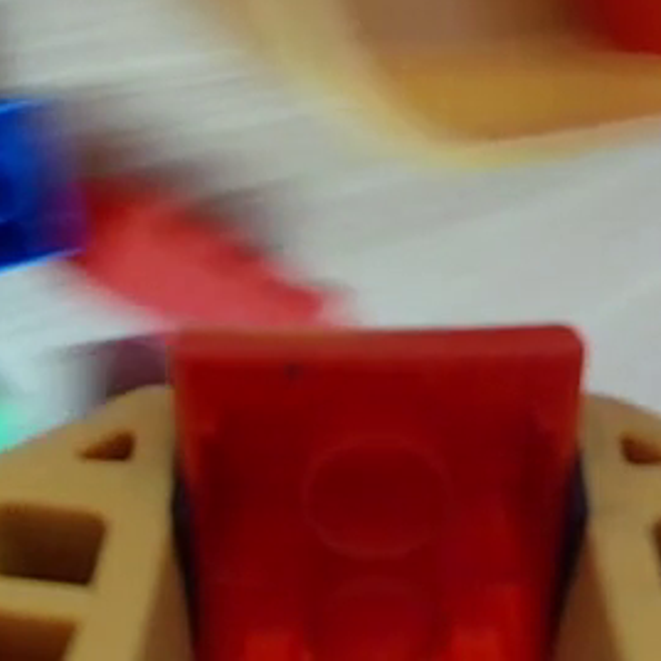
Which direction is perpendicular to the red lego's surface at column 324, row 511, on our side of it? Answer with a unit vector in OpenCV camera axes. (-0.01, 0.27, -0.96)
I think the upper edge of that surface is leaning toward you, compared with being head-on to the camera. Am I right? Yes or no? yes
